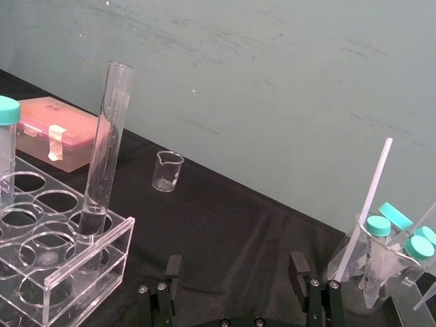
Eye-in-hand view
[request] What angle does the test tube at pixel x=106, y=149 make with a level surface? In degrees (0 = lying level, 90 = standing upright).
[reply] 77°
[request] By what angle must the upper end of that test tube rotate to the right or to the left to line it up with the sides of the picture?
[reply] Turn it left by 11°
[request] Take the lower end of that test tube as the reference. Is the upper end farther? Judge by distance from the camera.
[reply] No
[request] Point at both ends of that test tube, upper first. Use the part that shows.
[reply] x=122, y=64 and x=90, y=235
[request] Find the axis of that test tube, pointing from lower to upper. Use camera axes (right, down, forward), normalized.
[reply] x=0.28, y=-0.94, z=-0.22
